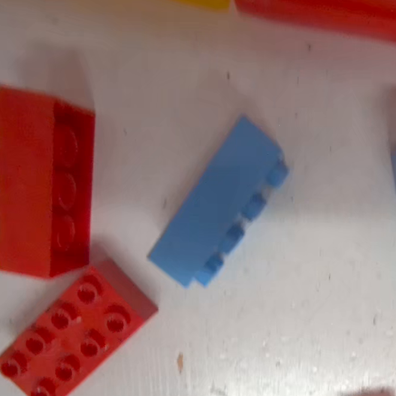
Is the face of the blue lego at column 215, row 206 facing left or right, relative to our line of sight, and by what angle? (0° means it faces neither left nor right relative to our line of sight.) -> 12 degrees left
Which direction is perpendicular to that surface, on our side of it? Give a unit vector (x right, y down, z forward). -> [-0.24, 0.03, -0.97]
